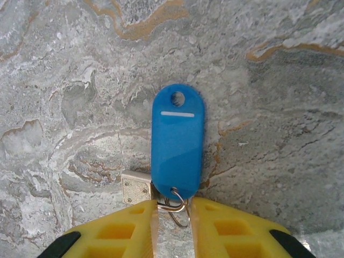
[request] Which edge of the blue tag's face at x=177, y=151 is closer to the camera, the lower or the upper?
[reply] Upper
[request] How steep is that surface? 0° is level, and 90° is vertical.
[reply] 8°
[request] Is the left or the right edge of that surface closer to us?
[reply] Right
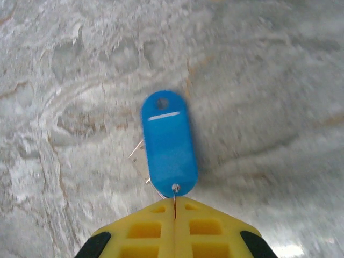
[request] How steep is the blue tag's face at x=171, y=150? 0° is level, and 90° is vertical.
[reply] 18°
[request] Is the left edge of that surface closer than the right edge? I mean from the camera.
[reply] No
